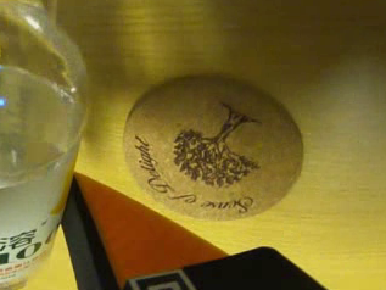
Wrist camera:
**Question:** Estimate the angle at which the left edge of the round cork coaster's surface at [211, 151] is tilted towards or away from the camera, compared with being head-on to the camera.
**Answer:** 22° away

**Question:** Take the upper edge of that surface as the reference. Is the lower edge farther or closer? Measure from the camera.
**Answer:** farther

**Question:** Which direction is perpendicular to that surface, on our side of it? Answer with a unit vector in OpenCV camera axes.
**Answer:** x=-0.35, y=0.51, z=-0.78

